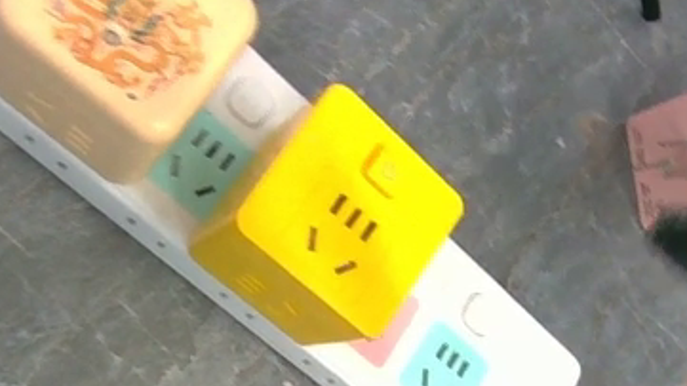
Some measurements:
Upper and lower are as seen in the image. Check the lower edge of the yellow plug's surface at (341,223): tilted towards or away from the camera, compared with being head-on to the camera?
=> towards
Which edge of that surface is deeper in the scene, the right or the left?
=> right
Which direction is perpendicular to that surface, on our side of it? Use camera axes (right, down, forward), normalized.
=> (0.41, -0.19, -0.89)
